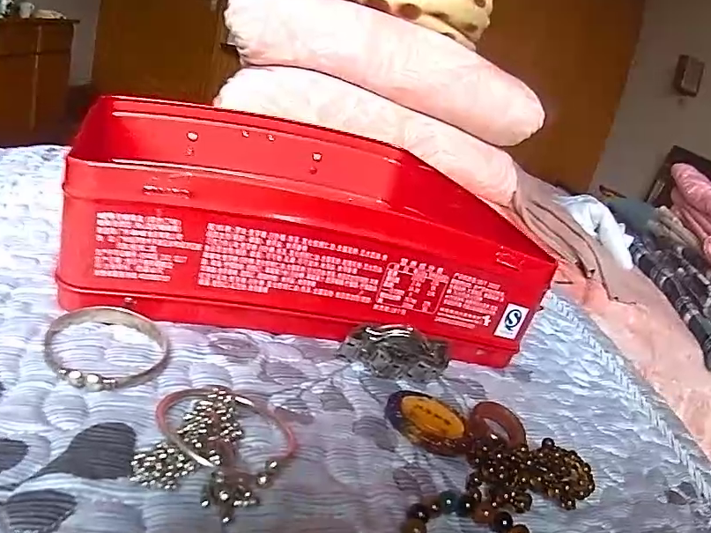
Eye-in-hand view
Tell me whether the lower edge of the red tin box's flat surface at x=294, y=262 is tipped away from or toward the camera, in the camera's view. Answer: away
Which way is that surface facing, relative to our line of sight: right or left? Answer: right
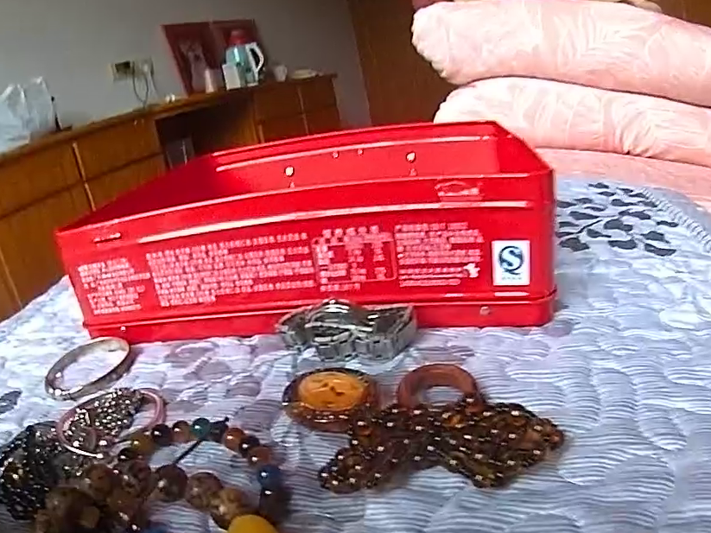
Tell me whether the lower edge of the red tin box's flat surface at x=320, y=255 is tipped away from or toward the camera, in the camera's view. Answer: away
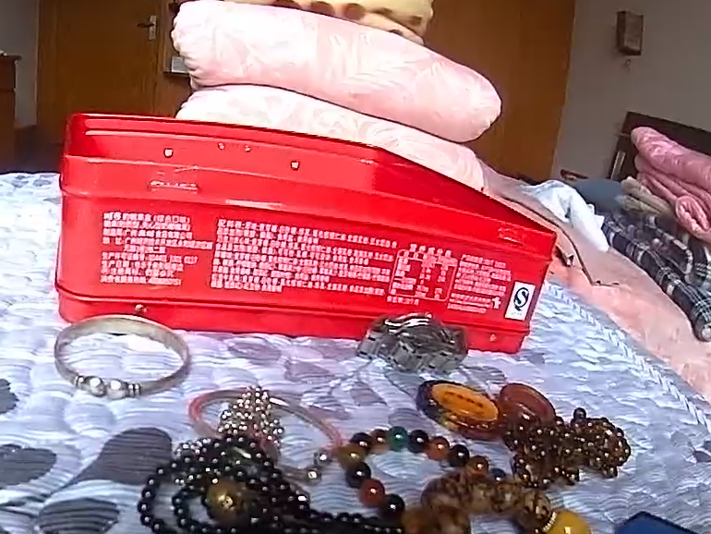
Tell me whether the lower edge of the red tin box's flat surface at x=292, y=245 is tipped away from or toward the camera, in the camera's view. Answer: away
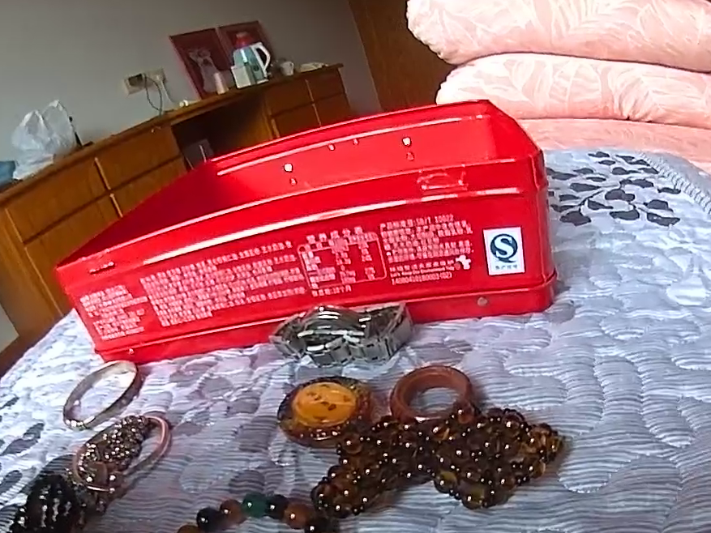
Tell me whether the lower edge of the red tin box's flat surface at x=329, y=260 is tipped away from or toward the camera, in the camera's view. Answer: away
